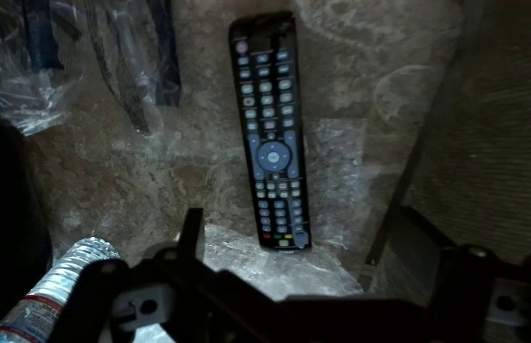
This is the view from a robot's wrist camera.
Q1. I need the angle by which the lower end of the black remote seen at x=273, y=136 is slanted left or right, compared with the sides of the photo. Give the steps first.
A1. Ends: lower x=289, y=251; upper x=257, y=15
Result: 8° right

